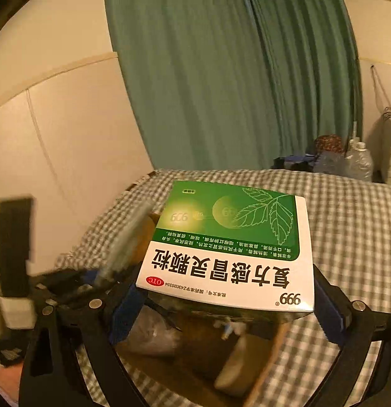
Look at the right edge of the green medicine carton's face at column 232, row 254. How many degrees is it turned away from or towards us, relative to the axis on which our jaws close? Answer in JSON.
{"direction": "away", "degrees": 2}
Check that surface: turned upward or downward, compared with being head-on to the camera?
Up.
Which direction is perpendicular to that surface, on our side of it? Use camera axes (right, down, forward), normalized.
[-0.09, -0.62, -0.78]
